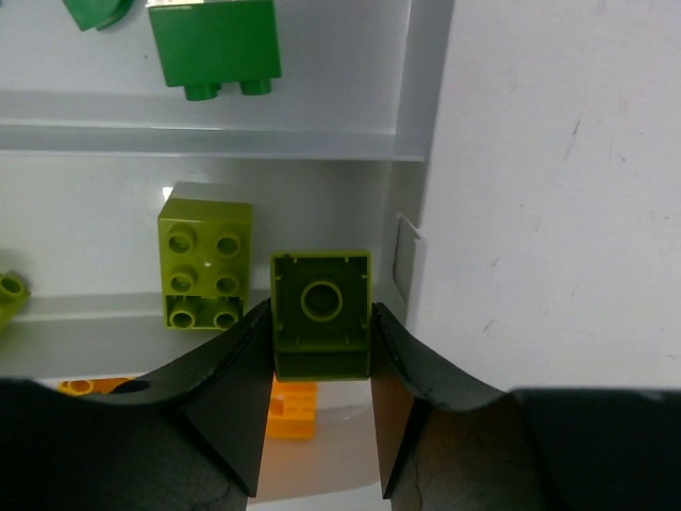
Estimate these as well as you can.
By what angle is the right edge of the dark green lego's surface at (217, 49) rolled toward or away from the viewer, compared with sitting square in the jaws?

away by 10°

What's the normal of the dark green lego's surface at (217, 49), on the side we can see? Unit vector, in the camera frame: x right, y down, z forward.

[0.17, 0.47, -0.87]

